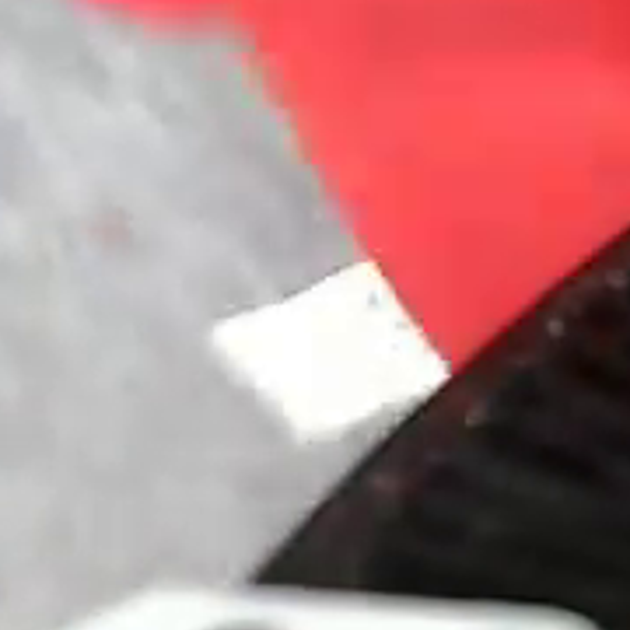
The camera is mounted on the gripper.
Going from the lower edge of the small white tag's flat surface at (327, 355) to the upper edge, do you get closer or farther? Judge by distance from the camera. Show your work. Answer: Normal (right, down, forward): x=-0.32, y=0.51, z=-0.80
Result: Closer.
